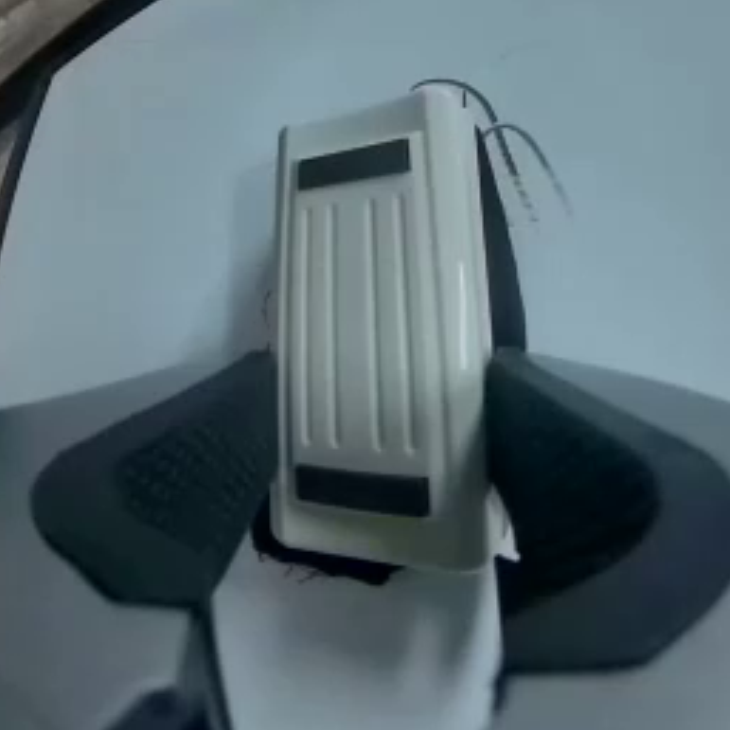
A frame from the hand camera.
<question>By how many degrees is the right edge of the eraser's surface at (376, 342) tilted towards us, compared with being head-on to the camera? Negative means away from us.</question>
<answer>16</answer>
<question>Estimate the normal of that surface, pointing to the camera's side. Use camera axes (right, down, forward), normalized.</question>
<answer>x=-0.30, y=0.06, z=-0.95</answer>
